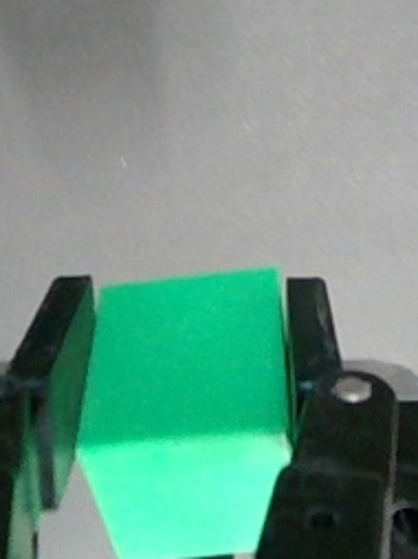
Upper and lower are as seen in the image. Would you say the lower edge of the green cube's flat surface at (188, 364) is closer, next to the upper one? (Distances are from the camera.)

Yep.

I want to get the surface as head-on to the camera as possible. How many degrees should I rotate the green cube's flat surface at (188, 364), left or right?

Turn it 9 degrees right.

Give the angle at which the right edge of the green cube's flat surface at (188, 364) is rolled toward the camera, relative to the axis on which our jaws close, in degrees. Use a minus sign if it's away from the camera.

4

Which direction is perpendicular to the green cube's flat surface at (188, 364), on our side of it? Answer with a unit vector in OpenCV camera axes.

[-0.11, -0.67, -0.74]

